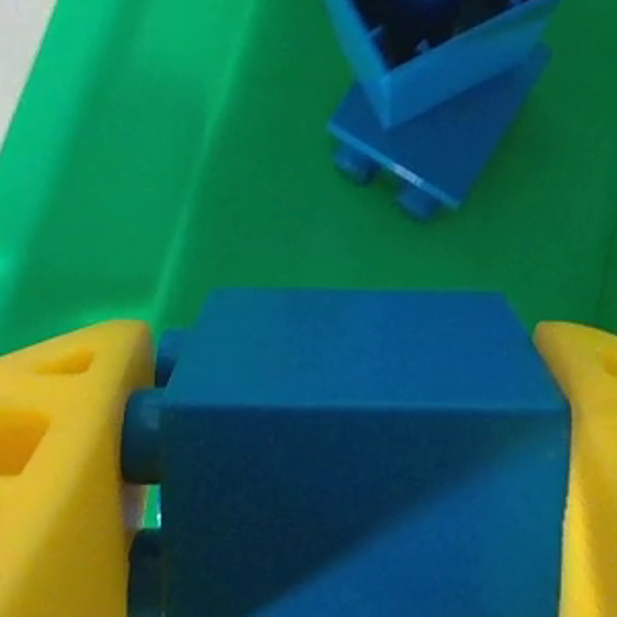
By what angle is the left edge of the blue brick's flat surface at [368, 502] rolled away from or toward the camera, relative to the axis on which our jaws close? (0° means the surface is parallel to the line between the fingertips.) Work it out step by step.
Normal (right, down, forward): x=-0.02, y=0.34, z=-0.94
Line between the fingertips: x=1.00, y=0.02, z=-0.05
Result: Toward by 1 degree.
